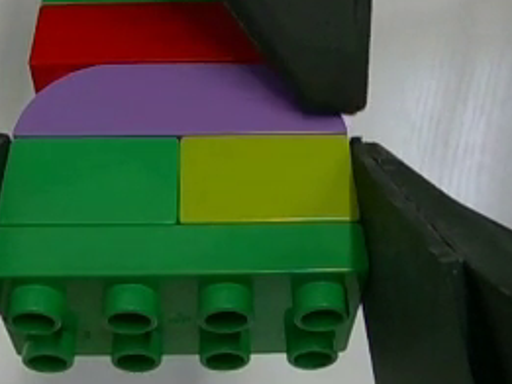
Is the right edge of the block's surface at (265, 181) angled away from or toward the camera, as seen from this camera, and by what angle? Away from the camera by 4 deg
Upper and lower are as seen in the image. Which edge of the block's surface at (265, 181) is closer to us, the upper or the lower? The lower edge
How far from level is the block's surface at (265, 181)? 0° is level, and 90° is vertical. 25 deg
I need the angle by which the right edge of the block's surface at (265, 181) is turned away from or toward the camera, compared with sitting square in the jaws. 0 deg
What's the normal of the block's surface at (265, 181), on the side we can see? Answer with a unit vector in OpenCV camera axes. (0.05, -0.53, -0.85)
